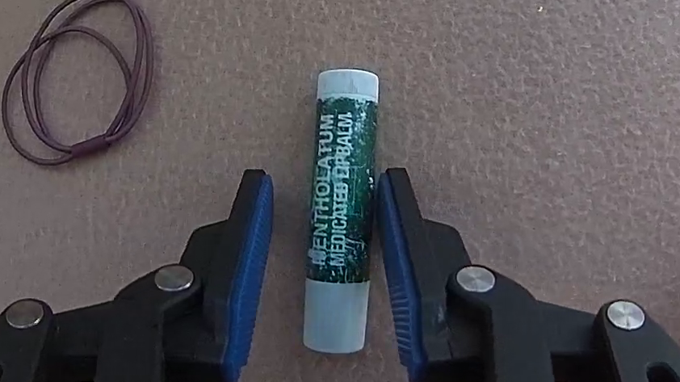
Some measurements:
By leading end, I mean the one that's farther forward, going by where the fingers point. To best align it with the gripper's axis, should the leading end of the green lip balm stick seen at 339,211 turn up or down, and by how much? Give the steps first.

Ends: upper 345,69; lower 332,353
Axis, lower to upper (right, down, forward): [0.04, -1.00, -0.01]
Fingers: [-0.03, -0.50, 0.86]
Result: turn it down by 60 degrees

